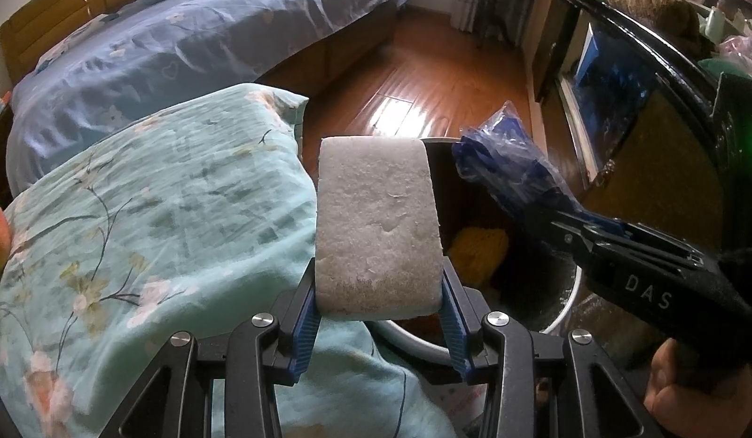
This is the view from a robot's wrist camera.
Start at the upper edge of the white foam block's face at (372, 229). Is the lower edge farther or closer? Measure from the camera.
Closer.

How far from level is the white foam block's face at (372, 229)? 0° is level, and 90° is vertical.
10°.

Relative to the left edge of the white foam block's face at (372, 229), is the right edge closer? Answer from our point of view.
No.

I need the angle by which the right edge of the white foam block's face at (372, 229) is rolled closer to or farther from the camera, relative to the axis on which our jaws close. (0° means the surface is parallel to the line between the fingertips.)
12° farther.

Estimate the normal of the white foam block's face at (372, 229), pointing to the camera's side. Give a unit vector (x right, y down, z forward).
[0.21, -0.48, -0.85]

